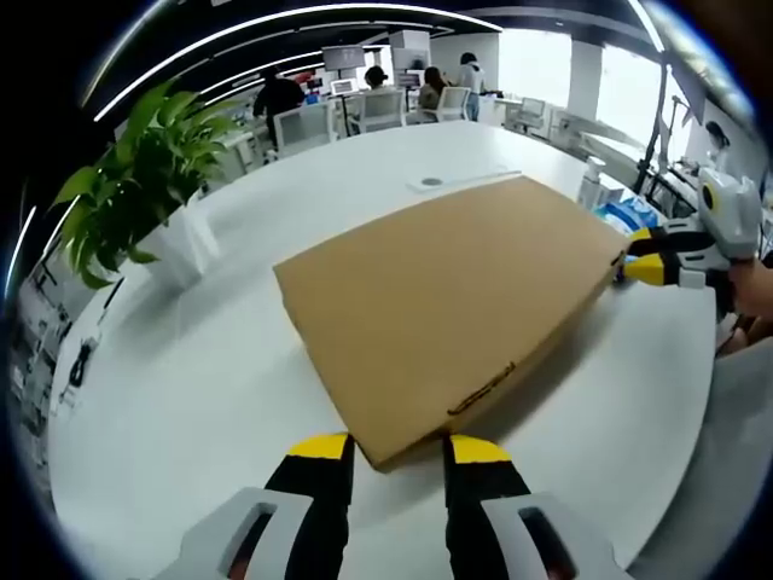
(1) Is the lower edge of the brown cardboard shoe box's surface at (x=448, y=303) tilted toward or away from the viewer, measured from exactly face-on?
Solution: toward
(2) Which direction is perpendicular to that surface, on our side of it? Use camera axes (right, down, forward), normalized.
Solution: x=-0.11, y=-0.68, z=-0.73
